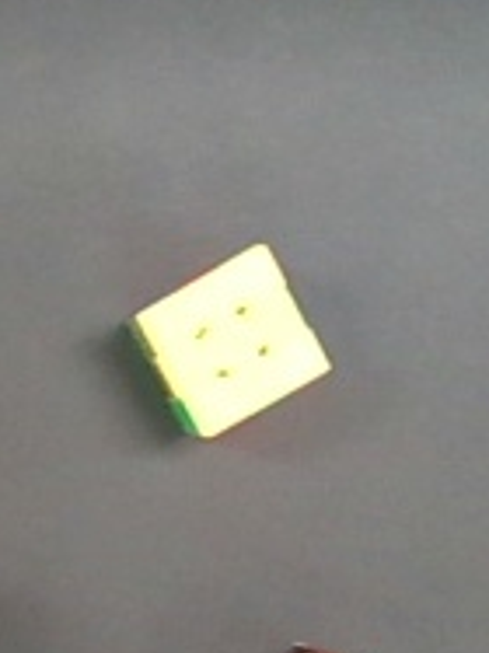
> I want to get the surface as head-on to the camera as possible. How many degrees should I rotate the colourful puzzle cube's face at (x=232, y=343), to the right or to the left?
Turn it left by 9 deg.
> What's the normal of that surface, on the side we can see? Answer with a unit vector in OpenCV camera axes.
x=0.16, y=-0.04, z=-0.99
